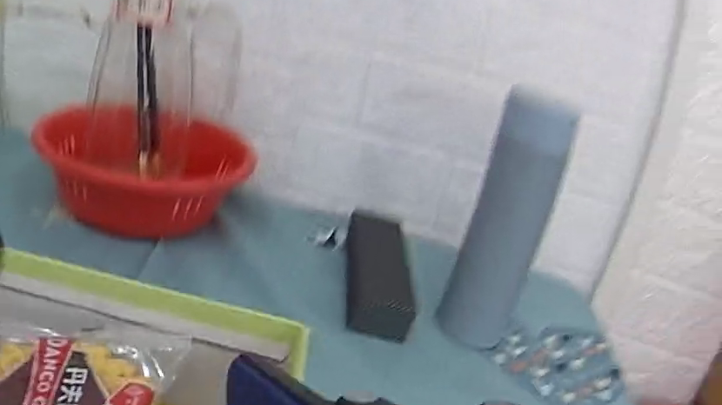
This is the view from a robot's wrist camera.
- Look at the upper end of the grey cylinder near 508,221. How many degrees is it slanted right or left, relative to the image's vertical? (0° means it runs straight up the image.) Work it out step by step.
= Ends: upper 548,97; lower 458,340
Result: Right by 20 degrees
